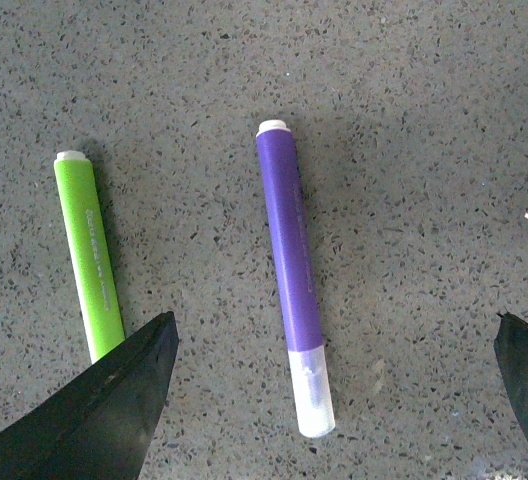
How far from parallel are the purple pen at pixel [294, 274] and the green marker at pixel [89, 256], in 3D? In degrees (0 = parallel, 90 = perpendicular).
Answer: 4 deg
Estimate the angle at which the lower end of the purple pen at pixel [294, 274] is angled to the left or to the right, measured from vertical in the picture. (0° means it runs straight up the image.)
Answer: 8 deg to the right
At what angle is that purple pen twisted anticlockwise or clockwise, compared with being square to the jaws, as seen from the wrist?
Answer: 11 deg anticlockwise
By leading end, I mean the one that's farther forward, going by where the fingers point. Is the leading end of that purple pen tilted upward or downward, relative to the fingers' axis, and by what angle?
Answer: 56 deg upward
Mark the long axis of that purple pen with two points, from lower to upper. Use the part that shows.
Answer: [318, 437] and [272, 119]
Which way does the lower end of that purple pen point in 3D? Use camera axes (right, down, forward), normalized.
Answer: (0.14, 0.99, -0.09)
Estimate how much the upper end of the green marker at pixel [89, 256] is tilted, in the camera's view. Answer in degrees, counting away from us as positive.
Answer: 7
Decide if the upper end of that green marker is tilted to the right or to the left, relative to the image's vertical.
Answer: to the left
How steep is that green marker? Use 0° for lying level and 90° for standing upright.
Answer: 2 deg
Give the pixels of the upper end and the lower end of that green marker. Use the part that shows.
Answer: [70, 151] and [109, 358]
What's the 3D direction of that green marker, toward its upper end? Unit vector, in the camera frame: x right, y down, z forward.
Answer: (-0.20, -0.98, 0.08)
